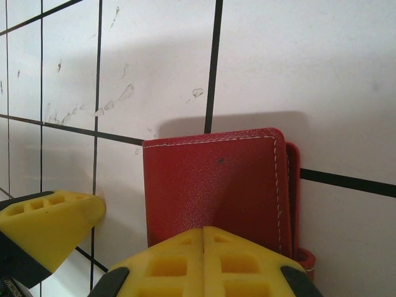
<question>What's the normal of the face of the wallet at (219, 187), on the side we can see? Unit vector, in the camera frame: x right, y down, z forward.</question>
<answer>x=-0.55, y=0.04, z=-0.84</answer>
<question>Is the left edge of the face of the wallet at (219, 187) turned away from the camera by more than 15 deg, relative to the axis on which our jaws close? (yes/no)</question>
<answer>yes</answer>
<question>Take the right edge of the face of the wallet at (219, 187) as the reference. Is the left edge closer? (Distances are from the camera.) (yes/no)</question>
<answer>no</answer>
